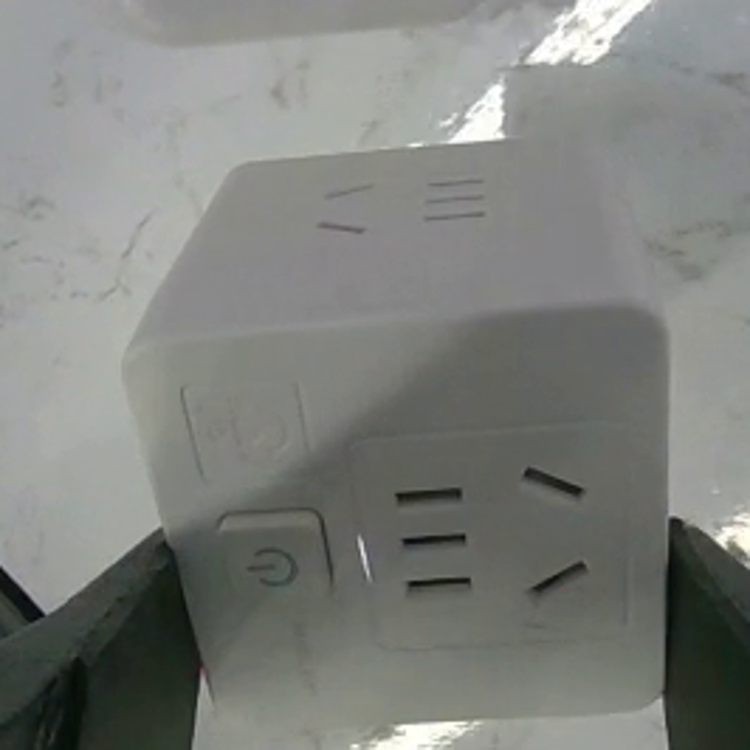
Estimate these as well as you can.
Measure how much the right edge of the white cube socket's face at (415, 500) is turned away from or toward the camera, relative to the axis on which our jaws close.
1° away from the camera
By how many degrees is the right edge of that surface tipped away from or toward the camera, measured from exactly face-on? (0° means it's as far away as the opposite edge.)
0°
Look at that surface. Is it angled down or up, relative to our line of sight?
Down
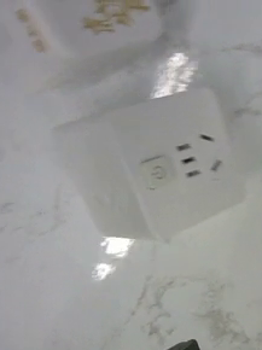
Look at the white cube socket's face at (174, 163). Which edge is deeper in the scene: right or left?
The right edge
